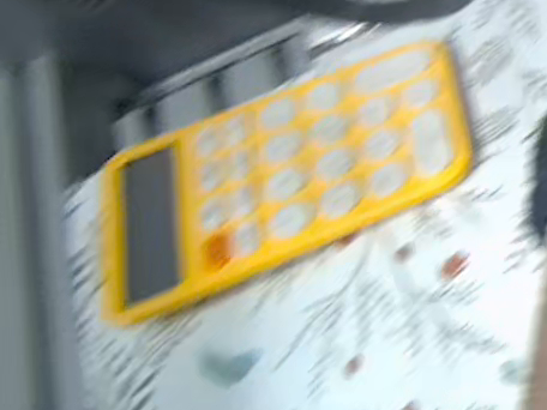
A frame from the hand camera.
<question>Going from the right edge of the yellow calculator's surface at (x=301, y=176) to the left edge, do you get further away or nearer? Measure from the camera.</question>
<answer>Further away.</answer>
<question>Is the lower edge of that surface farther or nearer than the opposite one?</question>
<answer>Nearer.</answer>
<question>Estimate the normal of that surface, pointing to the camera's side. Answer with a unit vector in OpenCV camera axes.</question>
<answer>x=-0.59, y=-0.39, z=-0.71</answer>
